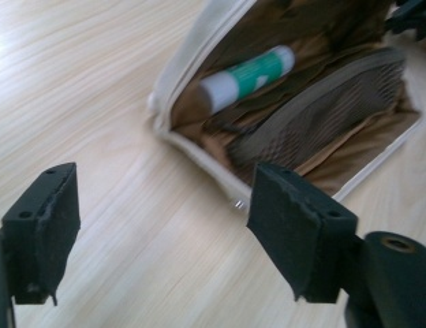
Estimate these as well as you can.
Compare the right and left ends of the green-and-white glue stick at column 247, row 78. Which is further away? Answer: The right end.
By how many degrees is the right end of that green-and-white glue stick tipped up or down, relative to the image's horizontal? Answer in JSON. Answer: {"direction": "up", "degrees": 27}
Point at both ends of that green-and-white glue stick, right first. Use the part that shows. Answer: column 293, row 54 and column 205, row 99
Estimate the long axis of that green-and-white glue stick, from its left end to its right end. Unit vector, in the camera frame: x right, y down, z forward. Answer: [0.65, -0.45, 0.61]
